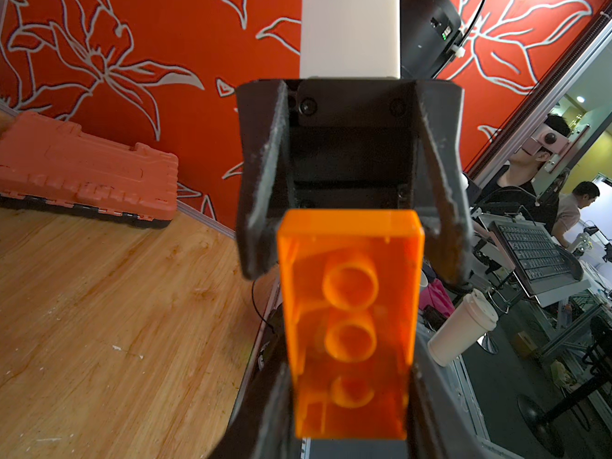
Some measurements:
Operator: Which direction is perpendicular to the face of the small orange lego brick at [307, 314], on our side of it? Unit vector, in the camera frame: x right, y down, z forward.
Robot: (-0.12, 0.41, -0.90)
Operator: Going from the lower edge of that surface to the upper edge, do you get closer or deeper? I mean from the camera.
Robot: closer
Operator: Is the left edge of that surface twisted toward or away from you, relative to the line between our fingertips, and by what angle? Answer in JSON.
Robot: {"direction": "toward", "degrees": 1}
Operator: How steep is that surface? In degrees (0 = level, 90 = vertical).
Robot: 83°
